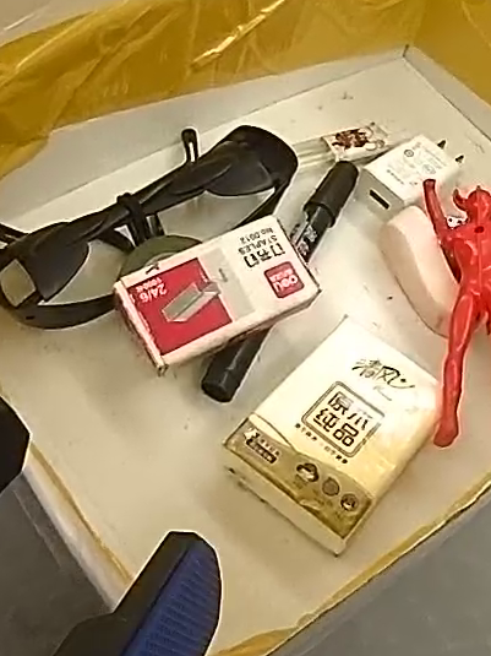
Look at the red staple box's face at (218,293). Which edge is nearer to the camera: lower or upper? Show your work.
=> Normal (right, down, forward): (0.22, -0.34, -0.91)
Result: Lower.
